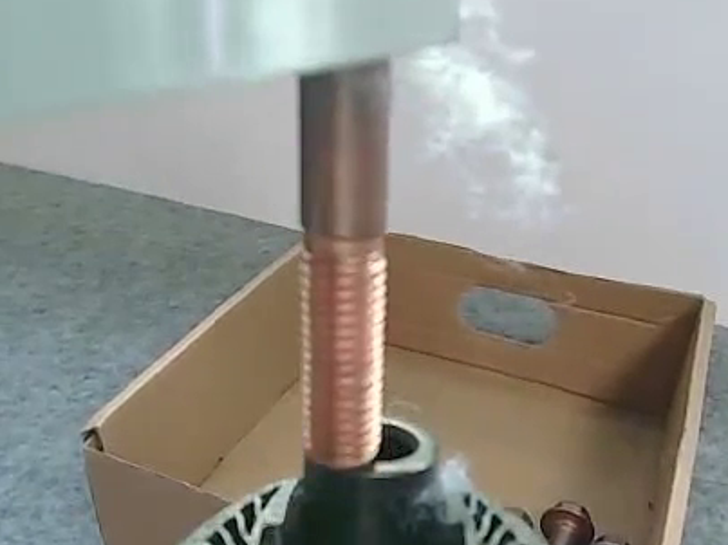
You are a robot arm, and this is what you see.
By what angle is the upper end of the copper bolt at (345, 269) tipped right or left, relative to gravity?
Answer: 0 degrees.
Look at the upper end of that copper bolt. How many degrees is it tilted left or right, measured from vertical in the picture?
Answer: 0 degrees.
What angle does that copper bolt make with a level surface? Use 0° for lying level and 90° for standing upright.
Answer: 87 degrees.
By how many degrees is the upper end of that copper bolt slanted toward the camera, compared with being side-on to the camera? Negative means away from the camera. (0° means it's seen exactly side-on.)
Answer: 26
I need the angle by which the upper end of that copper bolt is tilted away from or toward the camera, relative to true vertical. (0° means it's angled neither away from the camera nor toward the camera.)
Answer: Away by 3 degrees.
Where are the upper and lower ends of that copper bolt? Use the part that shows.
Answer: (345, 62) and (345, 468)
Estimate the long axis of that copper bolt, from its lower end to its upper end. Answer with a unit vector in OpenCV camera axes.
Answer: x=0.01, y=-0.91, z=-0.42
